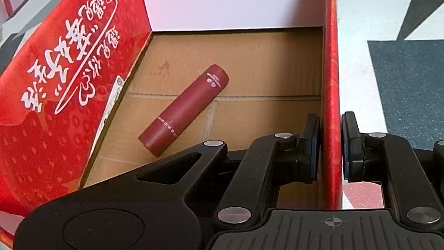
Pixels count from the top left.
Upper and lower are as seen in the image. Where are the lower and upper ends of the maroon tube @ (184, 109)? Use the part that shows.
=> (147, 148) and (223, 69)
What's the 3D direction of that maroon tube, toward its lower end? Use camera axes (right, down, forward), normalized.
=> (-0.61, 0.69, -0.40)
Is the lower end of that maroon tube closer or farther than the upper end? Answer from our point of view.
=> closer
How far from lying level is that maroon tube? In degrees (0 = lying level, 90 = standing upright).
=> 3°
